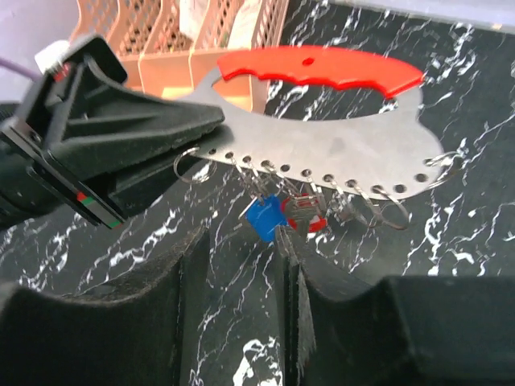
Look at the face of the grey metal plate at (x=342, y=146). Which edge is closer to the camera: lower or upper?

Lower

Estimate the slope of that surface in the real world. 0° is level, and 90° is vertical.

5 degrees

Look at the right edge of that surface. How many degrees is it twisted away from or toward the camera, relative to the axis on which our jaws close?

16 degrees toward

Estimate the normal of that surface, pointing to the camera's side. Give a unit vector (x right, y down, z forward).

x=-0.25, y=-0.50, z=-0.83

